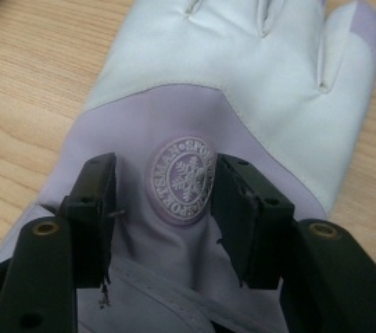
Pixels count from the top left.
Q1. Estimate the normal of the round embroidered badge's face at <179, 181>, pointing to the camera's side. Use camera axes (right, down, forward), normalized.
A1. x=0.18, y=-0.14, z=-0.97

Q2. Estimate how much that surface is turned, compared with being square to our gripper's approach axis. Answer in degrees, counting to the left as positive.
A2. 0

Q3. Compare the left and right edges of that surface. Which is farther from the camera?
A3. The right edge

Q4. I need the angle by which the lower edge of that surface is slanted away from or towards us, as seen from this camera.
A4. Towards us by 5°

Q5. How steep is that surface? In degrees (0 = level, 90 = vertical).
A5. 13°

